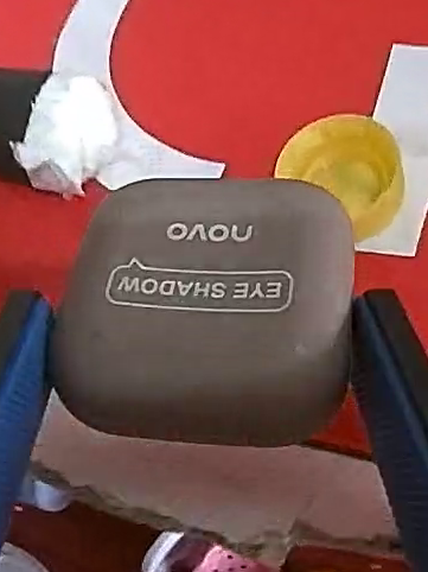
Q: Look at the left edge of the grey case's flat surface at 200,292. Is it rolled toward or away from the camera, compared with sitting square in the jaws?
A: away from the camera
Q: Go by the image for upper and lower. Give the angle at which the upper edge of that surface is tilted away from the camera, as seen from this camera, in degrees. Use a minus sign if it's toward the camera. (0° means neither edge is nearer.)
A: 31
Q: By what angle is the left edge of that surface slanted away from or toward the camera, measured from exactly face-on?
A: 10 degrees away from the camera
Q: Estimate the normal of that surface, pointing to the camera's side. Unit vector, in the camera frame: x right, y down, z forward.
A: (-0.14, -0.52, -0.84)
